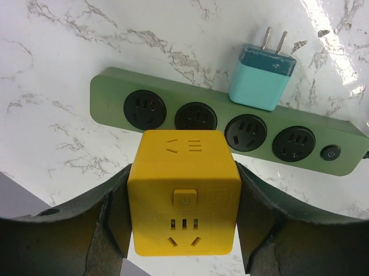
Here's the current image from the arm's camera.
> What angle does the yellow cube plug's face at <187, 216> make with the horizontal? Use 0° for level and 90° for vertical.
9 degrees
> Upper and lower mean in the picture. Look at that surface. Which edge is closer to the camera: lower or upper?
the upper edge
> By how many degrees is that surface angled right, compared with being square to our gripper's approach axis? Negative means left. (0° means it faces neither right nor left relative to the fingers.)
3
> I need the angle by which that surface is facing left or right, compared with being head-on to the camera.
right by 4 degrees
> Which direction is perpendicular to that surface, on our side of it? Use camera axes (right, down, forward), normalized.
(0.03, 0.40, -0.92)
